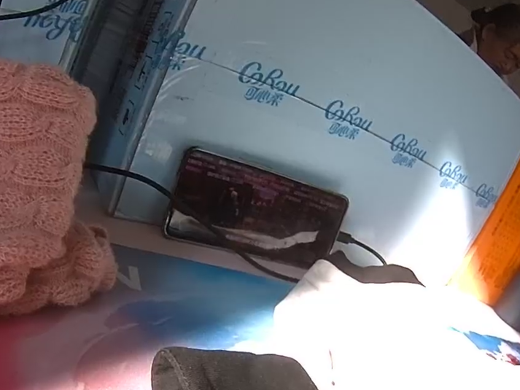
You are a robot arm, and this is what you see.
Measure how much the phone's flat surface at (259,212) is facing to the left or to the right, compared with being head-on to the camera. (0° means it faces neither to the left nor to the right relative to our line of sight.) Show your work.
Normal (right, down, forward): [0.41, 0.17, -0.90]
Result: 25° right

